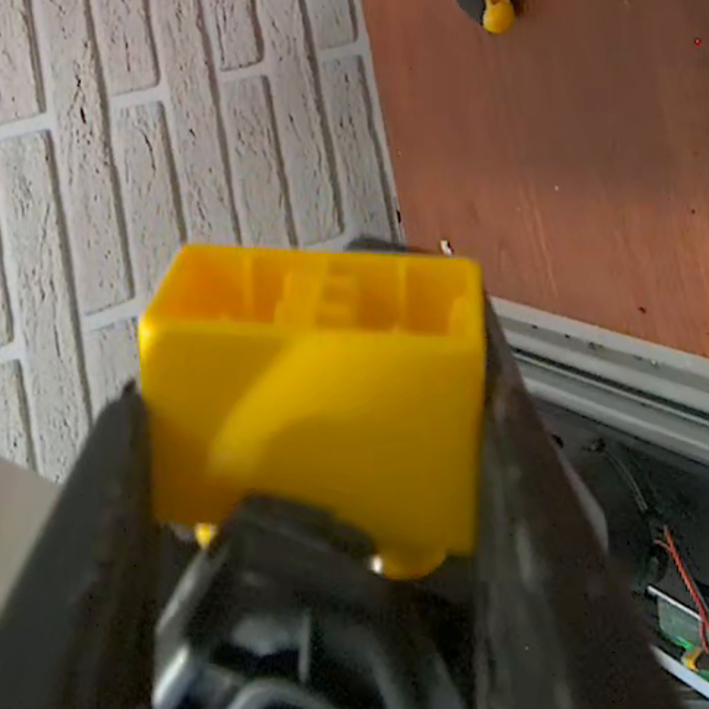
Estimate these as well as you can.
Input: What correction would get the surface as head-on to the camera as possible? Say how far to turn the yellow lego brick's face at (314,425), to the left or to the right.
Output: turn it 6 degrees right
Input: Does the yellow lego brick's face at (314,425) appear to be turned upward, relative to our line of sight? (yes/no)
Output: no
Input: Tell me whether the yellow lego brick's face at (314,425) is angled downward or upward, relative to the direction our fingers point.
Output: up
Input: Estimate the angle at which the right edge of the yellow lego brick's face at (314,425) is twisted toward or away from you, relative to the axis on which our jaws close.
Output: 4 degrees toward
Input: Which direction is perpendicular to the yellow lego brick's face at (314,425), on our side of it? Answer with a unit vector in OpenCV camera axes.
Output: x=-0.05, y=0.61, z=-0.79
